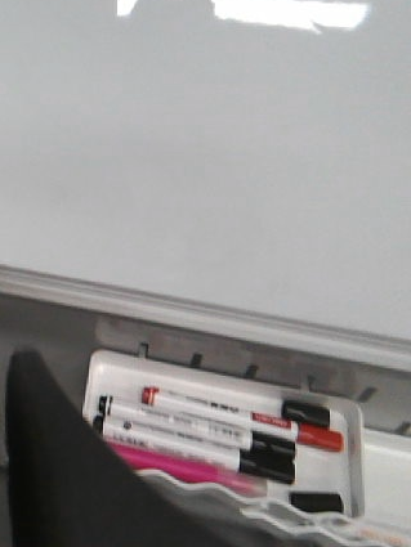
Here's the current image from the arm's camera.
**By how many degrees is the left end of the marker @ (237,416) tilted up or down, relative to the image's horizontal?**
14 deg up

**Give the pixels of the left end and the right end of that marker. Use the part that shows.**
(142,393) and (343,443)

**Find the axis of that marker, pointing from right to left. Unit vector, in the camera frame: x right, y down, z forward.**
[-0.98, -0.18, -0.04]

